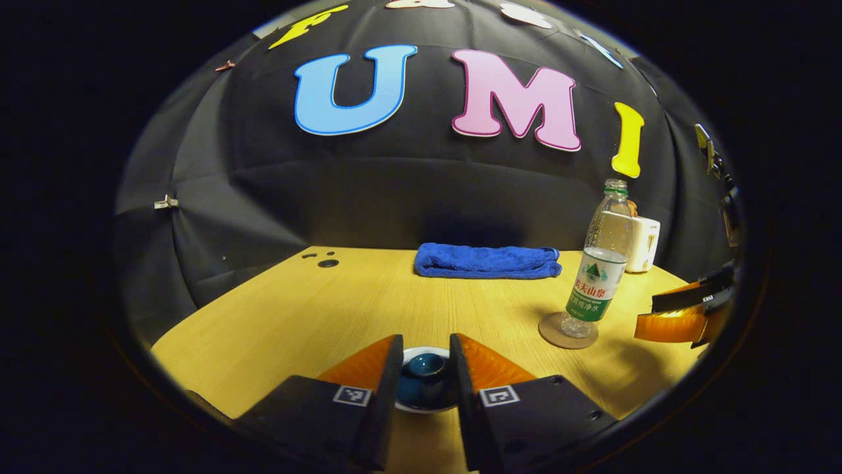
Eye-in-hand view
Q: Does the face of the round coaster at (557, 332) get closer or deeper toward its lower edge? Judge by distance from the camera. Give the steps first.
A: Normal (right, down, forward): x=-0.03, y=-0.98, z=-0.22
Result: closer
